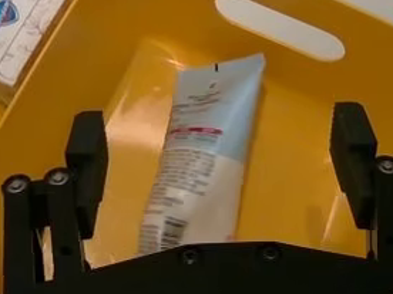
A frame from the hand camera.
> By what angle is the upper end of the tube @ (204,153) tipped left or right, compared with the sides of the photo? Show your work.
Ends: upper (234,45); lower (173,266)
Result: right by 16°
